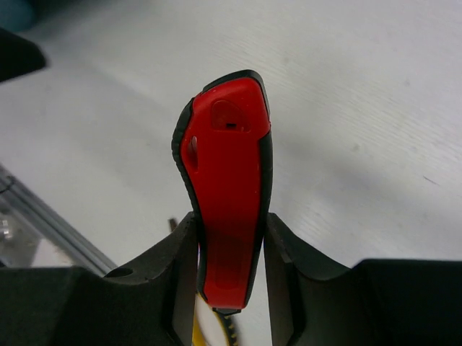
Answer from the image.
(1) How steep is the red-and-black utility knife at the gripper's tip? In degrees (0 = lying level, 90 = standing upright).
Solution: 25 degrees.
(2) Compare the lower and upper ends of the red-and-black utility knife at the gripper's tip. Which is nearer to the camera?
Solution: The upper end.
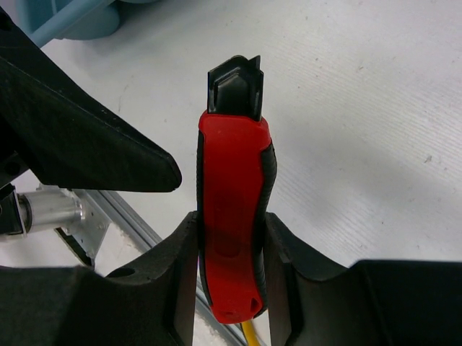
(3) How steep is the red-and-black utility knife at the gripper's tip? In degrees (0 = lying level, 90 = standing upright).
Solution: 19 degrees.
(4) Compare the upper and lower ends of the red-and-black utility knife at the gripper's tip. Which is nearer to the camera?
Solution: The upper end.
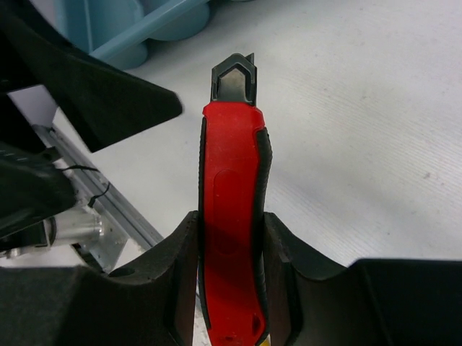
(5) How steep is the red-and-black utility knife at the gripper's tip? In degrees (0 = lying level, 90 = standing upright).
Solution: 8 degrees.
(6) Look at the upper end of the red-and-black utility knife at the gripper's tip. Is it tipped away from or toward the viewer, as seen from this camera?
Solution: Toward the viewer.
